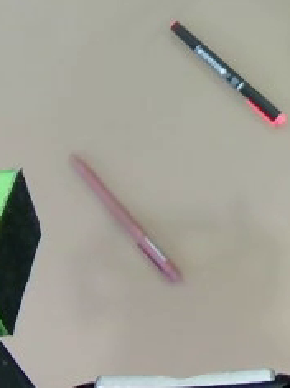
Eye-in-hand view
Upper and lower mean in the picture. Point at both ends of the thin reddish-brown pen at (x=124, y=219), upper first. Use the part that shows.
(x=72, y=155) and (x=178, y=281)
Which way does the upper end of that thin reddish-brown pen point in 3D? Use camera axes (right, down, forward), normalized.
[-0.64, -0.75, 0.15]
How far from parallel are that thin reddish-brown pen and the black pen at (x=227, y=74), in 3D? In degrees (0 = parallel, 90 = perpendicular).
4°.
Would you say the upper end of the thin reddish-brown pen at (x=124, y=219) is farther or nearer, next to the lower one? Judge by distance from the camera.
Farther.
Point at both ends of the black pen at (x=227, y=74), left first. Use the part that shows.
(x=172, y=23) and (x=283, y=125)
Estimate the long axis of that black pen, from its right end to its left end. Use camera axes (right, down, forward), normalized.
[-0.70, -0.71, 0.14]
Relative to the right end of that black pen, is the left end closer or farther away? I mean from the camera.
Farther away.
